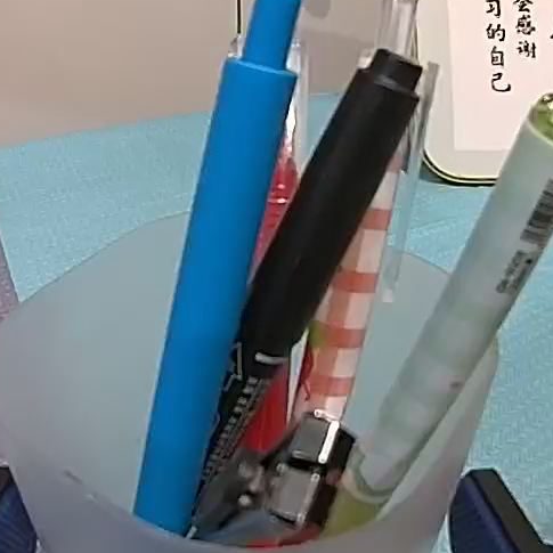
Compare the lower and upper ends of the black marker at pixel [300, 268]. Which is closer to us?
the upper end

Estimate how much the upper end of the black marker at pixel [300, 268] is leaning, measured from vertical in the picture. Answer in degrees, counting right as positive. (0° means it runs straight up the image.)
27

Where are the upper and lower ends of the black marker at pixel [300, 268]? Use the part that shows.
[405, 57] and [193, 478]

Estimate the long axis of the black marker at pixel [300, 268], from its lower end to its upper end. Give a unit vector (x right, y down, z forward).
(0.43, -0.86, -0.28)

